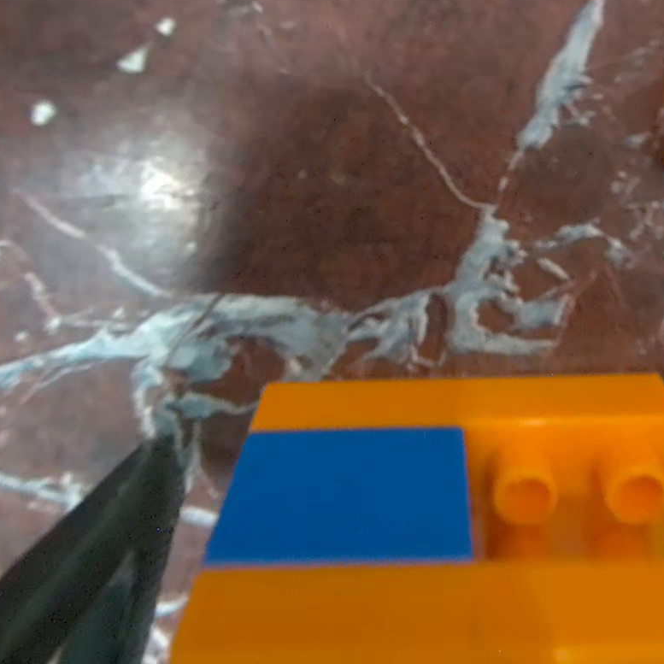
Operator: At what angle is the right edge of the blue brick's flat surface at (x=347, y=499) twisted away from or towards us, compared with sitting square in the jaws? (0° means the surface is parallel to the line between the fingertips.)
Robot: towards by 1°
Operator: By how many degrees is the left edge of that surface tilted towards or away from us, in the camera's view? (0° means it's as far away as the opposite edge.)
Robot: away by 6°
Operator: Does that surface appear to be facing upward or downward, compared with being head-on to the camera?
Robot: up
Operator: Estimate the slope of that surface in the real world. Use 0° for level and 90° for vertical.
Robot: 84°
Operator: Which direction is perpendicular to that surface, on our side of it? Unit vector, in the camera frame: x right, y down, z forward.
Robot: (-0.09, -0.76, -0.64)
